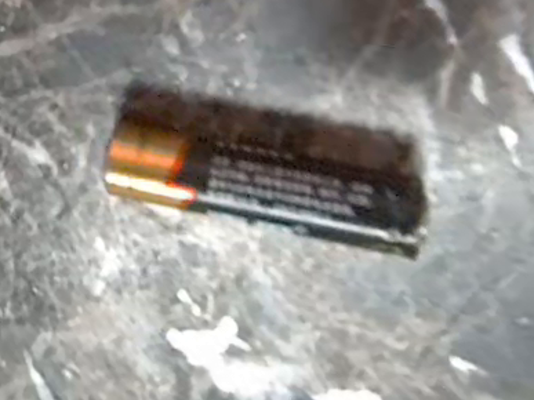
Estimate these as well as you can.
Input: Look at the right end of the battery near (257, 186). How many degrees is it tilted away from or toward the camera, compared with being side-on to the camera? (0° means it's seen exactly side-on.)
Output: Toward the camera by 5 deg.
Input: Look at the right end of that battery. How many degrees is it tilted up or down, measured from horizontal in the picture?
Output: Down by 12 deg.
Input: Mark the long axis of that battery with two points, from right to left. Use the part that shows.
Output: (424, 223) and (107, 154)
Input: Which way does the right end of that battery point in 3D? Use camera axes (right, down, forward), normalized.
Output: (0.98, 0.17, -0.07)
